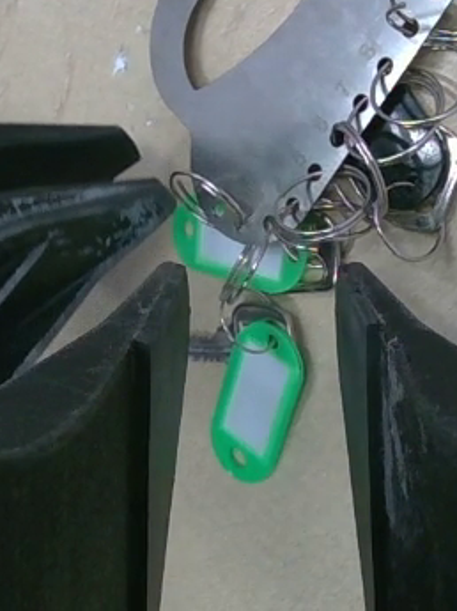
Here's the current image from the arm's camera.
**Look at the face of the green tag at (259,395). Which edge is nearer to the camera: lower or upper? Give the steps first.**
Normal (right, down, forward): x=-0.64, y=0.21, z=-0.74
Result: upper

